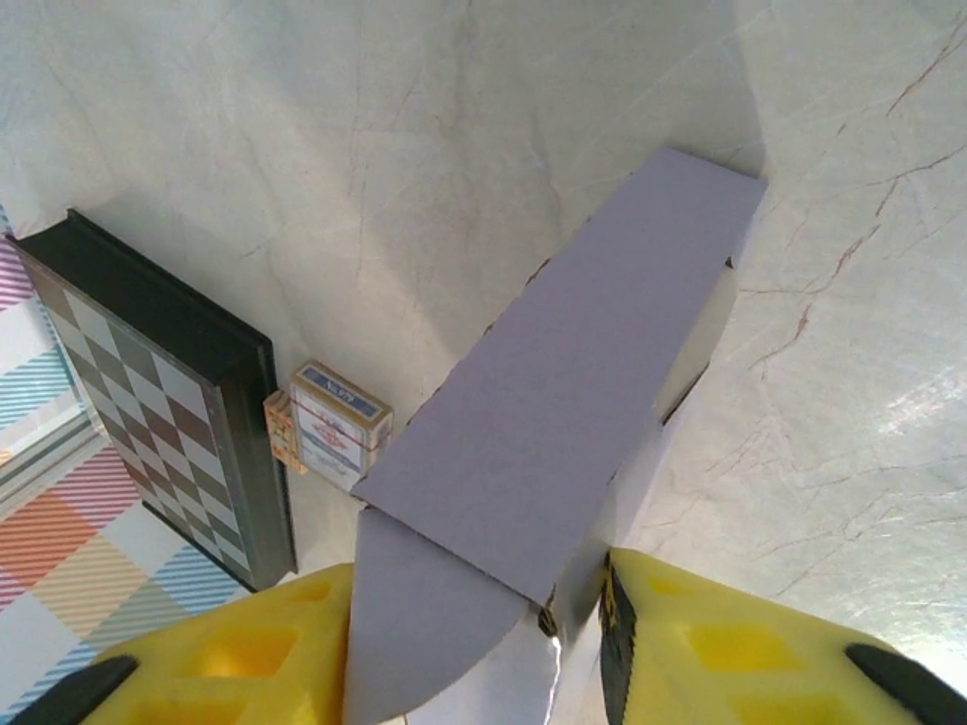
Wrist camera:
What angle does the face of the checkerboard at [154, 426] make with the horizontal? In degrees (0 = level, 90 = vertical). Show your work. Normal (right, down, forward): (-0.52, 0.57, -0.64)
Up: (-0.52, 0.57, -0.64)
Result: 0°
